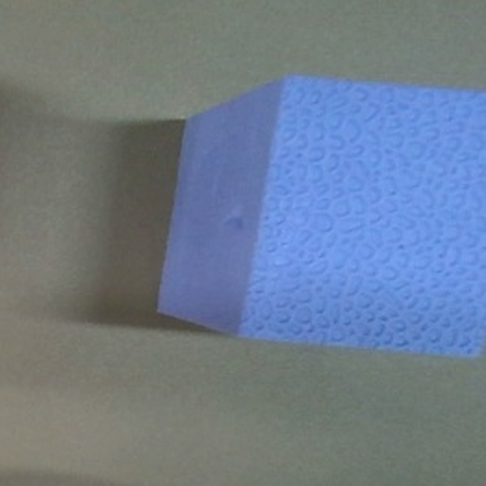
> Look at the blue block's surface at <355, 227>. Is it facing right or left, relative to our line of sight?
right
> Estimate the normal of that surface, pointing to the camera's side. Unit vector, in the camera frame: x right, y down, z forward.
[0.39, 0.01, -0.92]
